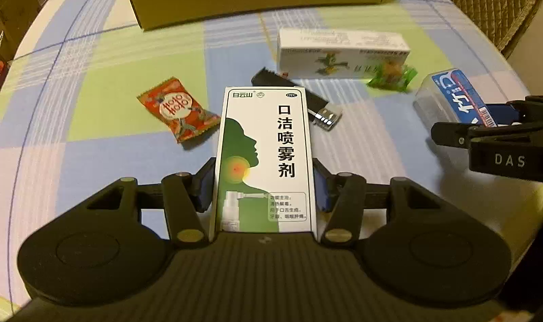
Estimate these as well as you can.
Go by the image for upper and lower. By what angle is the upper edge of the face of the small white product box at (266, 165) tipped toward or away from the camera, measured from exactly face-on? Away by 23 deg
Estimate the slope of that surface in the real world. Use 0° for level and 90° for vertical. 1 deg
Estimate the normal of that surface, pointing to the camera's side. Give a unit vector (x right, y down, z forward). x=0.02, y=-0.41, z=-0.91
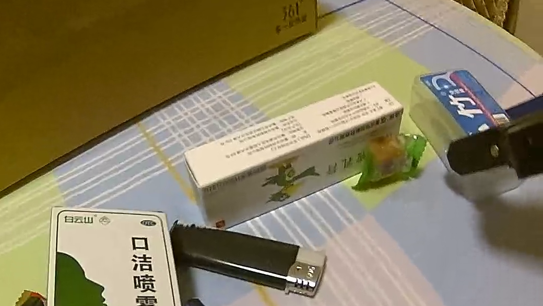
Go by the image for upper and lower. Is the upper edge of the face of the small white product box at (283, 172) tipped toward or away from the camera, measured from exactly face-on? Toward
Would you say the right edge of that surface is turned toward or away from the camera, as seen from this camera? Away
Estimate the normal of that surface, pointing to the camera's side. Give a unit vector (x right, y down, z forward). x=0.44, y=0.57, z=-0.69
